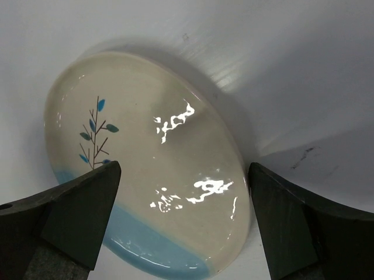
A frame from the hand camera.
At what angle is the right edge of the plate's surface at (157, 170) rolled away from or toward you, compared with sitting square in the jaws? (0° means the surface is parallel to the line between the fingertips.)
25° toward me

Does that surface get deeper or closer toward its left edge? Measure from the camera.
Deeper

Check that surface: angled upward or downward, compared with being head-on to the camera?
Downward

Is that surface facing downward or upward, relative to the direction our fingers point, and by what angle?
27° upward

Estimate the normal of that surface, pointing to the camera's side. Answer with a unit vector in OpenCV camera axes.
x=-0.45, y=0.36, z=-0.82

